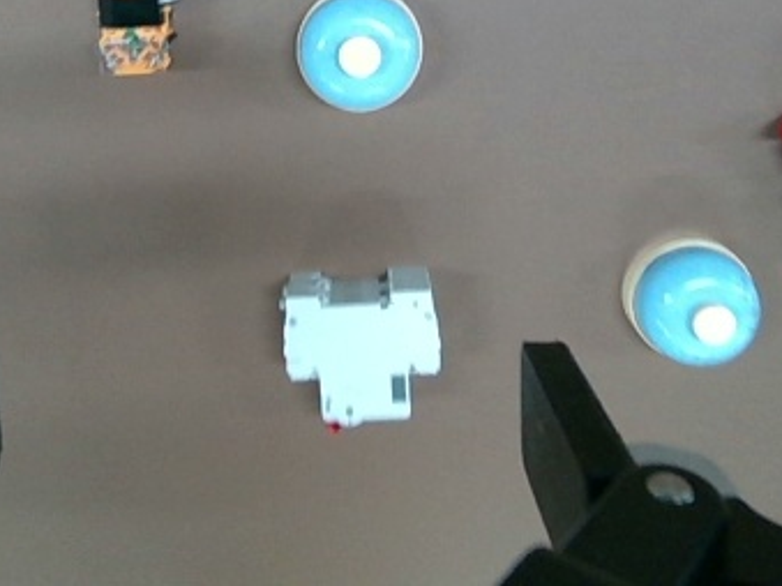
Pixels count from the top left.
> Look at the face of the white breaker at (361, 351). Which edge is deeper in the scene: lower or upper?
The lower edge.
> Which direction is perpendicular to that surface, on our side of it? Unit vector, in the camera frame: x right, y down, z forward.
[0.02, 0.37, -0.93]
